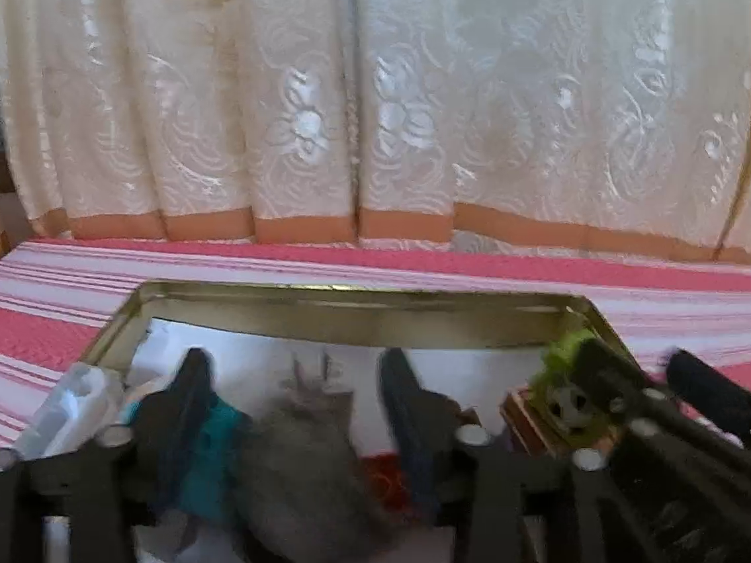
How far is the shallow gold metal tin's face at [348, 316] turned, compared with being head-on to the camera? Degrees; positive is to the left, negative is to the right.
0
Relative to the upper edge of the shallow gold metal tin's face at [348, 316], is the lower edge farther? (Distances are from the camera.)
yes
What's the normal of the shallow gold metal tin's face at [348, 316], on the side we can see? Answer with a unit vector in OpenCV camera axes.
(0.06, 0.44, -0.90)
